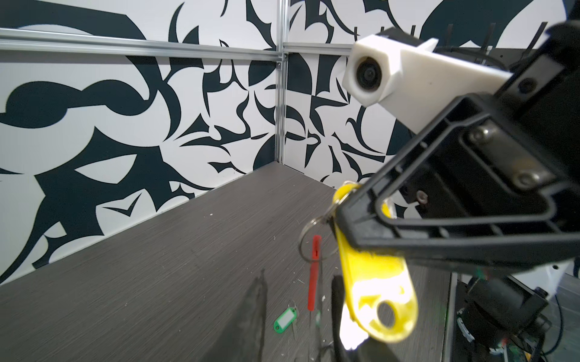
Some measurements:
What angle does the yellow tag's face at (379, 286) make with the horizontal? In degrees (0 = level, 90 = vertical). 27 degrees.
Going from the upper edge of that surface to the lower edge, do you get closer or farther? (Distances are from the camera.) Closer.
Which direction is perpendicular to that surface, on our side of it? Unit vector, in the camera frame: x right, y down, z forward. [0.00, -0.54, -0.84]
